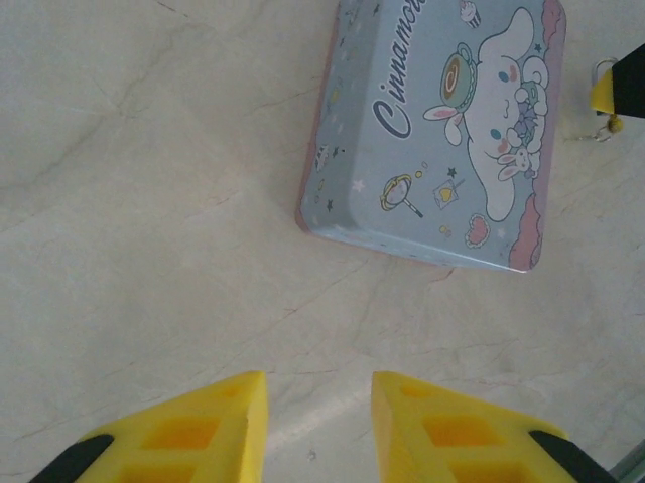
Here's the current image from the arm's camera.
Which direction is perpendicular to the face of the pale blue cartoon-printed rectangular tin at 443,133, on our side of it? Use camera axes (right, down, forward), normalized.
[0.41, -0.03, -0.91]
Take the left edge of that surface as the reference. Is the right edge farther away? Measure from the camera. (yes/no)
Yes
